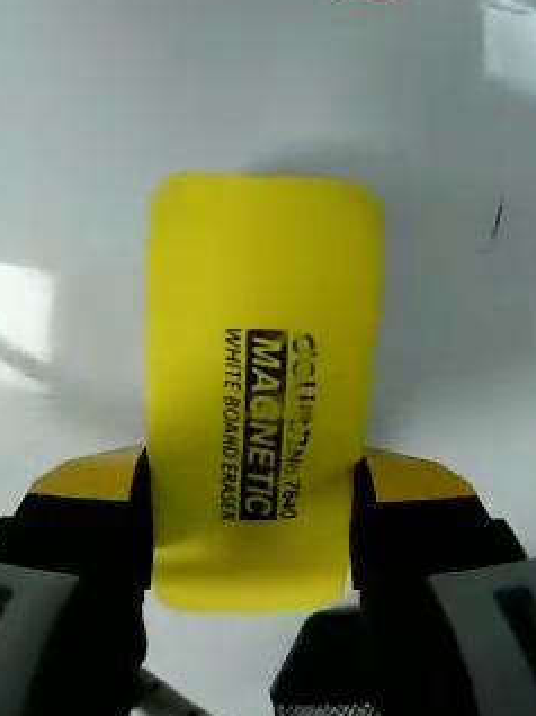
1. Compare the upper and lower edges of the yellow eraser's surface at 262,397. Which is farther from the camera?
The lower edge.
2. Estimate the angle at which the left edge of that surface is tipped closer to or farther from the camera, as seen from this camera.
6° closer to the camera.
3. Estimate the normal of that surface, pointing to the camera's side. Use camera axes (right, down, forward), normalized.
(0.12, 0.21, -0.97)
